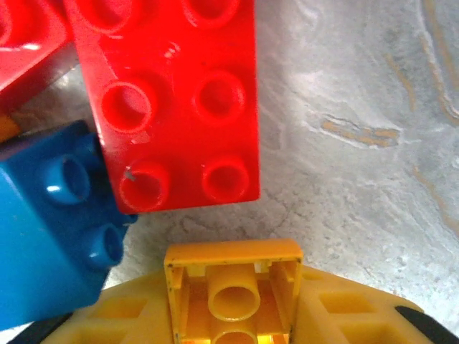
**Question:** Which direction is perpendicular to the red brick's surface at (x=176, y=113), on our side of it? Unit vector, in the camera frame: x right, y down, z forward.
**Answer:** [0.07, 0.37, -0.93]

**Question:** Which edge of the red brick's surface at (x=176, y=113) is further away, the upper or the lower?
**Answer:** The lower edge.

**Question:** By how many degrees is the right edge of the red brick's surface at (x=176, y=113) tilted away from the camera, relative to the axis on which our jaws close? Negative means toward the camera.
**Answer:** 4

